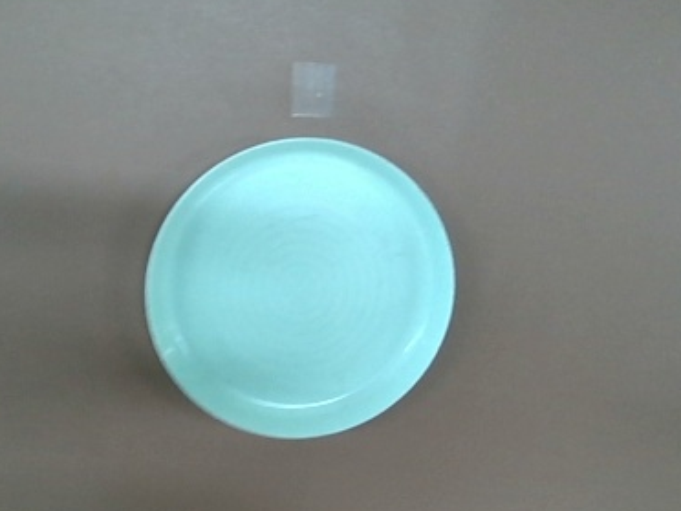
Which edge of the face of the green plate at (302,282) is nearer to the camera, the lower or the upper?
upper

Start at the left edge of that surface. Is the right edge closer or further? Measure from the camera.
further

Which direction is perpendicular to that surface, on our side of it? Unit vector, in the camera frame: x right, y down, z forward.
[0.20, 0.21, -0.96]

